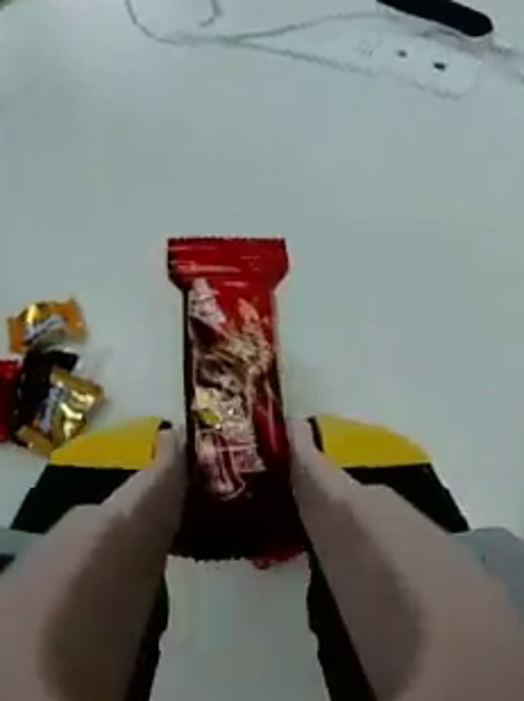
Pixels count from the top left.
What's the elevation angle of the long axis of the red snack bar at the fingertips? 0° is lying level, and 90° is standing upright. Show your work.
Ends: upper (226,237); lower (241,564)
Axis, lower to upper (right, down, forward): x=-0.07, y=-0.92, z=0.39
Up: x=-0.17, y=-0.44, z=-0.88
Result: 4°
